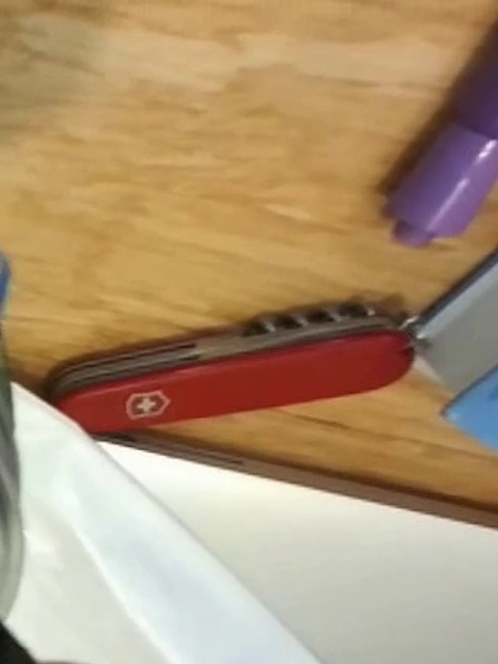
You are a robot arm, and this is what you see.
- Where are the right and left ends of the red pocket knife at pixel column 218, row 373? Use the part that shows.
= column 412, row 334 and column 50, row 406
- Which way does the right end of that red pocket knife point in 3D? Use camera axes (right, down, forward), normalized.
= [0.95, -0.18, 0.24]
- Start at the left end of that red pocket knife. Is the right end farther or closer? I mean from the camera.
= farther
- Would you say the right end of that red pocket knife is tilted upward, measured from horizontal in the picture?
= yes
